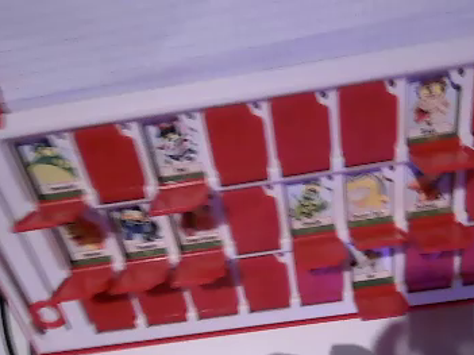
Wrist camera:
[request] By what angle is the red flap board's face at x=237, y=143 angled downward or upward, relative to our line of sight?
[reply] 15° down.
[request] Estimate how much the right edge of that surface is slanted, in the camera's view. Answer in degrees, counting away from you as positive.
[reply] -2
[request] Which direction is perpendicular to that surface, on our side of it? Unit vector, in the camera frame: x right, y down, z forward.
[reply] x=-0.04, y=0.33, z=-0.94
